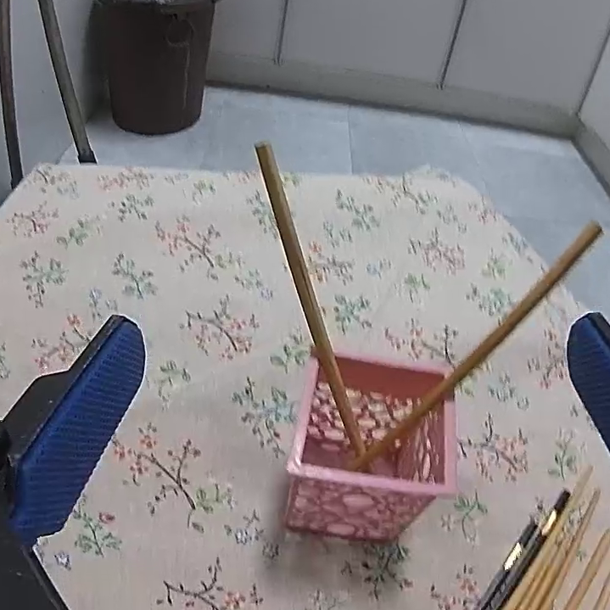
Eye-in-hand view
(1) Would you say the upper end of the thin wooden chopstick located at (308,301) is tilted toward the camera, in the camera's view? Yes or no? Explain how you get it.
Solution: Ends: upper (261,142); lower (361,457)
Axis, lower to upper (right, down, forward): (-0.29, -0.92, -0.27)
Result: yes
